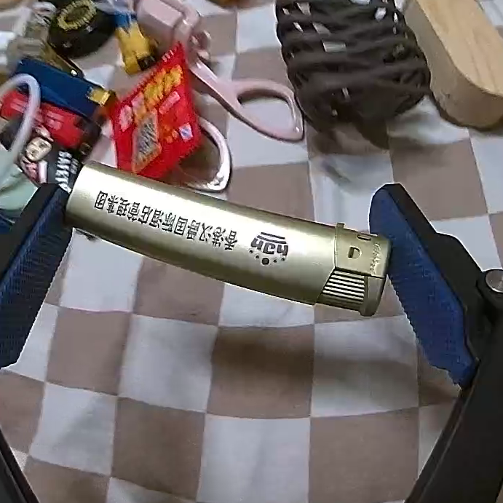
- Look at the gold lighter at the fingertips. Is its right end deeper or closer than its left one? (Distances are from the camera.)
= Closer
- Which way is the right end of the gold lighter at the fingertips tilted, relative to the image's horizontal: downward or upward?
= Down
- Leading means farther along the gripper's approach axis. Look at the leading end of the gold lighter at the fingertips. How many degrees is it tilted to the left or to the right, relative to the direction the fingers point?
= 71 degrees left
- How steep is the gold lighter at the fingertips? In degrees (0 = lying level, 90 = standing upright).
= 8 degrees
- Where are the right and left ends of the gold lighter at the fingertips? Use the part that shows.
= (385, 280) and (72, 187)
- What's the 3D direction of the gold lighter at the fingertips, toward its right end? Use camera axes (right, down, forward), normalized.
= (0.95, 0.28, -0.12)
